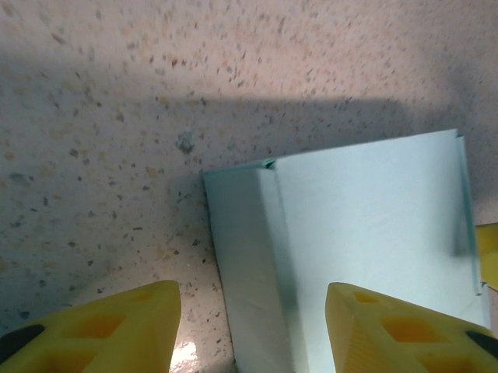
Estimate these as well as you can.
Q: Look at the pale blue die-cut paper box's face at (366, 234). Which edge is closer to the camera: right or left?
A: the left edge
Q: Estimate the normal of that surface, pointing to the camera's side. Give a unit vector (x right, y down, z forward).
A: (0.57, -0.05, -0.82)
